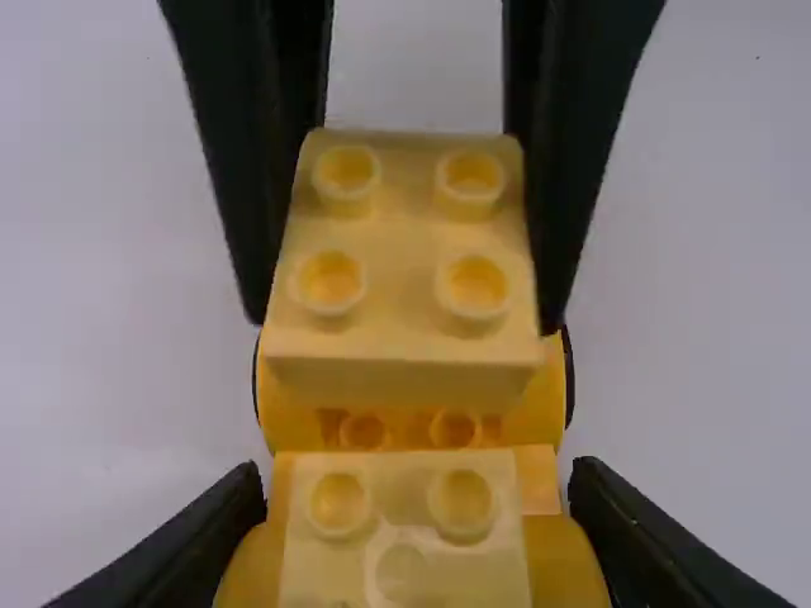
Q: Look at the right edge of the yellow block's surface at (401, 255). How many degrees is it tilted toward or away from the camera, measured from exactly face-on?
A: 0°
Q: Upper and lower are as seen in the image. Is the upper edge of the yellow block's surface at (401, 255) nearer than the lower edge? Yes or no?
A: no
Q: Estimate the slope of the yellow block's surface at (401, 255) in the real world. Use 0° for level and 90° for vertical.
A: 10°
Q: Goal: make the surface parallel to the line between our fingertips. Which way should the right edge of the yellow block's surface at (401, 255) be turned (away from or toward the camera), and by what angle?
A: turn it toward the camera by 2°
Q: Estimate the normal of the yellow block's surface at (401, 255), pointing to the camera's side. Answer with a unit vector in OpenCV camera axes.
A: [0.01, -0.41, -0.91]
